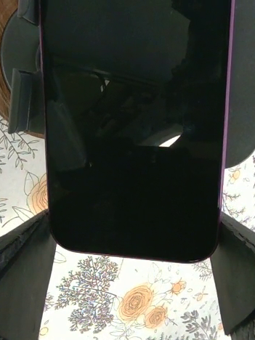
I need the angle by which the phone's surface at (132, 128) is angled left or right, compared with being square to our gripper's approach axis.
6 degrees left

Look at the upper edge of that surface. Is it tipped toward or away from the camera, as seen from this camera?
toward the camera

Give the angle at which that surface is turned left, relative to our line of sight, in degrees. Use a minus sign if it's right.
6

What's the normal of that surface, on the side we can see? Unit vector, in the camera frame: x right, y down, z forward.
(-0.12, 0.32, -0.94)

